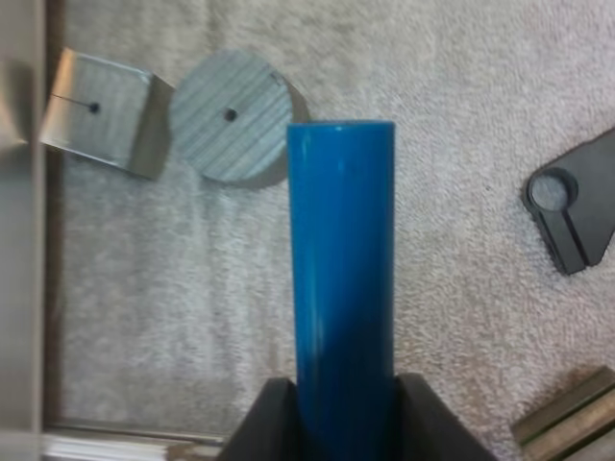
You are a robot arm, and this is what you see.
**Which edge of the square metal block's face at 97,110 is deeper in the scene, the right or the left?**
the left edge

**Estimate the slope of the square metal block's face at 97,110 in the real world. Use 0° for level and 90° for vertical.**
1 deg

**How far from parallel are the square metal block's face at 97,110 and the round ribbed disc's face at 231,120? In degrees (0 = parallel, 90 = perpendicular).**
0 deg

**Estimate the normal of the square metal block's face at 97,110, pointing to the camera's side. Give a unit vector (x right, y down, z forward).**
(-0.25, 0.00, -0.97)

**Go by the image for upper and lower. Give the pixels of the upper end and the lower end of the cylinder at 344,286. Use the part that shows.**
349,121 and 340,460

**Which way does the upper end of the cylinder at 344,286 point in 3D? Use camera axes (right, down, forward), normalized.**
(0.01, -0.99, -0.17)

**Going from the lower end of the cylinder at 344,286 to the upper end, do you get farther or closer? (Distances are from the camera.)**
closer

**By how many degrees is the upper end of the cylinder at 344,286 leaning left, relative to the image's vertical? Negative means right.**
-2

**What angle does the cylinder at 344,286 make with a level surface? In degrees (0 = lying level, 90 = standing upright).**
11 deg

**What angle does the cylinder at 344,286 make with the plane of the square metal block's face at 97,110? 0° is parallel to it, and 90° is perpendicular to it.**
9 deg

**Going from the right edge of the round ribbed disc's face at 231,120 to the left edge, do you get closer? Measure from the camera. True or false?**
false

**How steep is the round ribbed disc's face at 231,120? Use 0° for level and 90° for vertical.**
2 deg

